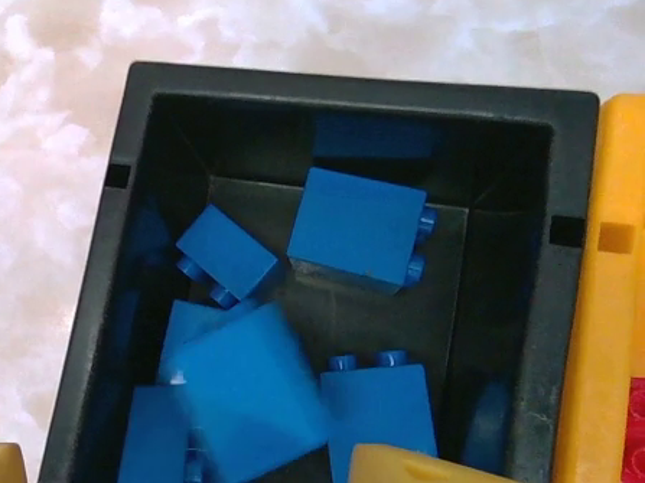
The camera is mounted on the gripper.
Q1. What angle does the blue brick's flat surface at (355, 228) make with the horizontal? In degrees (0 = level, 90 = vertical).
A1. 1°

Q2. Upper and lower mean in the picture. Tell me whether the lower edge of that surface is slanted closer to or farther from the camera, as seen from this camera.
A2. Closer to the camera

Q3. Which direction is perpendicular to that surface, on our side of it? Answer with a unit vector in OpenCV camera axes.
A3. x=-0.04, y=-0.19, z=-0.98

